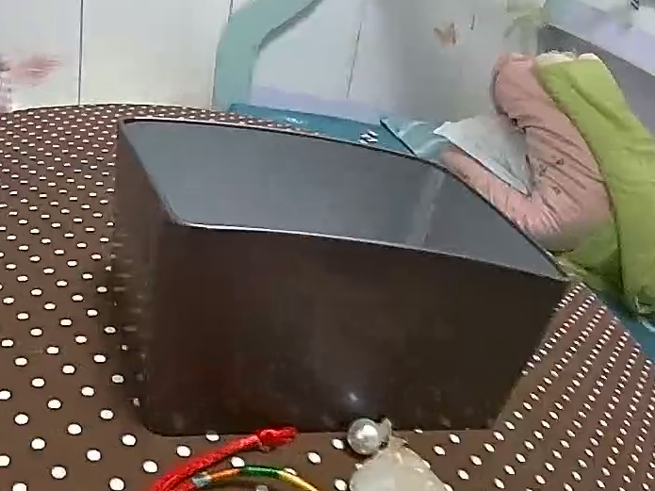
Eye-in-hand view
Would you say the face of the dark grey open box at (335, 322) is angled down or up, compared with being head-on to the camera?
Down.
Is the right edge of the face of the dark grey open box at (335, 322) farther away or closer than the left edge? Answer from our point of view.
Farther away.
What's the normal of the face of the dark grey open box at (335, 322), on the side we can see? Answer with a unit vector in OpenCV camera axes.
[0.39, 0.47, -0.79]
